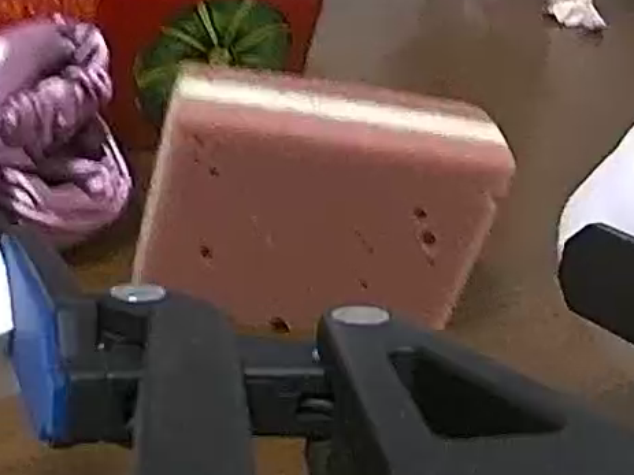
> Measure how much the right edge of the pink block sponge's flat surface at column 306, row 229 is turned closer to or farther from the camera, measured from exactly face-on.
farther by 11 degrees
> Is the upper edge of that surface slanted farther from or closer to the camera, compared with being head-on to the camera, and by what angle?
closer by 36 degrees
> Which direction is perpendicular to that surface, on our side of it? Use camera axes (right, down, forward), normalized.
[0.16, 0.58, -0.80]
